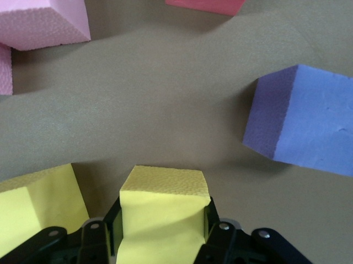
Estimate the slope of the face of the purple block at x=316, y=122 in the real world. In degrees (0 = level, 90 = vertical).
0 deg.
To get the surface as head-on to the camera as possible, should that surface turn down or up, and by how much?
Turn it 4 deg up.
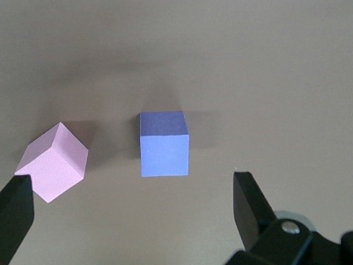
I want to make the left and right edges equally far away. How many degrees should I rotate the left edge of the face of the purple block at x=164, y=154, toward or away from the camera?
Turn it 4 deg away from the camera.
